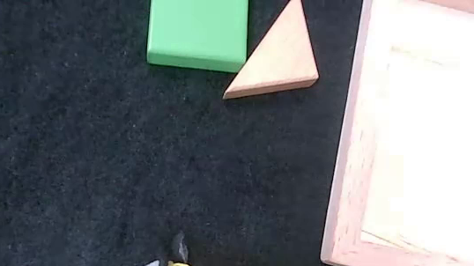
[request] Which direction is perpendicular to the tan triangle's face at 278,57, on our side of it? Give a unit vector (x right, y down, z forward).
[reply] (0.16, -0.30, -0.94)
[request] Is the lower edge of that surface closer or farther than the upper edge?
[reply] closer
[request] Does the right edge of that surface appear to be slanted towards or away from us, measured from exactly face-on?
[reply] away
